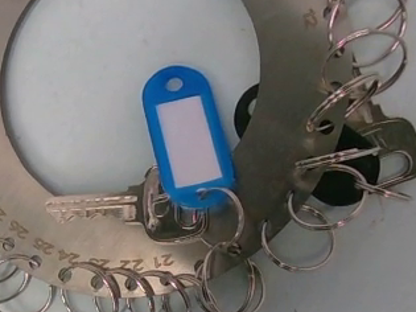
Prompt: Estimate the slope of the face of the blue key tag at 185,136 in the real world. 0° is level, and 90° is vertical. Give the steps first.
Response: Normal (right, down, forward): (-0.04, -0.36, -0.93)
Up: (-0.11, -0.23, -0.97)
Result: 8 degrees

